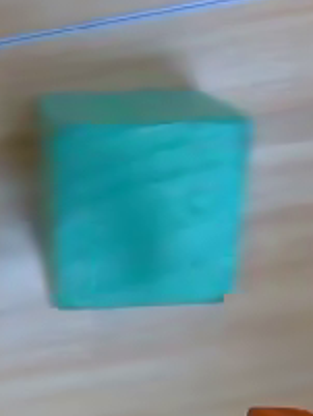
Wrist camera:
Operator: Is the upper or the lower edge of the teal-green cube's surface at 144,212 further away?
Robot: The lower edge
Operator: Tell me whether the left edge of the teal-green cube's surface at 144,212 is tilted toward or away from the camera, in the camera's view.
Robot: Toward the camera
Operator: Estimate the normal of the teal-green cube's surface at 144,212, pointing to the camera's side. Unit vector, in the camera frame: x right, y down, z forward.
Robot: x=0.21, y=0.24, z=-0.95
